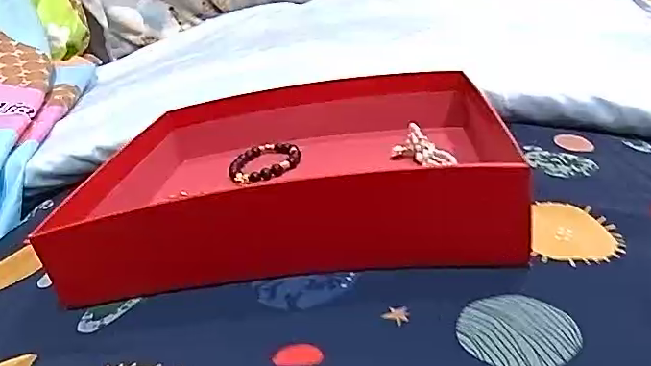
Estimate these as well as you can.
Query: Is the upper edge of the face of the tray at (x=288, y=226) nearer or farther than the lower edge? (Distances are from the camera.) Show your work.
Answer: Normal (right, down, forward): [-0.08, 0.40, -0.91]
Result: Nearer.
